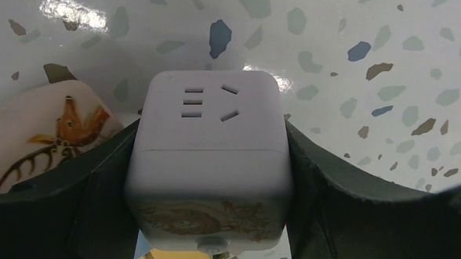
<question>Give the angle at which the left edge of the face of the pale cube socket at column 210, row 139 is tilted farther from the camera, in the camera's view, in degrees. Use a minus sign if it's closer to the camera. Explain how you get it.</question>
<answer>Normal (right, down, forward): (-0.01, -0.56, -0.83)
Result: 4</answer>
